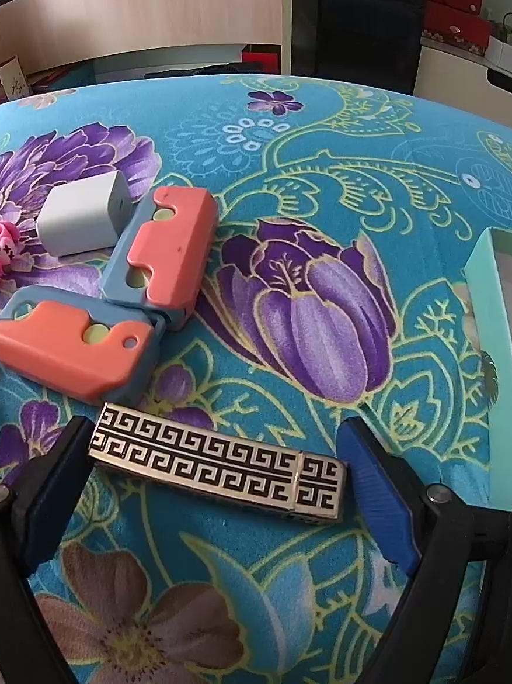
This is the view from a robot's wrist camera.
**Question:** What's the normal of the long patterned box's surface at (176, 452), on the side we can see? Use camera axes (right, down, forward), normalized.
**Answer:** (0.14, -0.51, -0.85)

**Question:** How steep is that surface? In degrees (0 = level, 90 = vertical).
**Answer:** 7 degrees

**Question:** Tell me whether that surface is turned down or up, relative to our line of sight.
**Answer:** up

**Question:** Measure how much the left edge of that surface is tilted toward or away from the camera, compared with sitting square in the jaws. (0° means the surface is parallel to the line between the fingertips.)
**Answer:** toward the camera by 2 degrees

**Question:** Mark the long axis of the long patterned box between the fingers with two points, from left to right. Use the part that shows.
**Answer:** (95, 426) and (346, 494)

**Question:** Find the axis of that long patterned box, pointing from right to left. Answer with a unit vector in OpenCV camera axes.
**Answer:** (-0.97, -0.24, 0.02)

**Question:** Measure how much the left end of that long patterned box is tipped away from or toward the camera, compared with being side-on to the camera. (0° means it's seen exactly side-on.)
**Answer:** away from the camera by 2 degrees

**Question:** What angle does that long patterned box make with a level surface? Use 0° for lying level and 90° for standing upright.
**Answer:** 4 degrees

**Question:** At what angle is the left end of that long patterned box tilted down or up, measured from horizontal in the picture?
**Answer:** up by 15 degrees

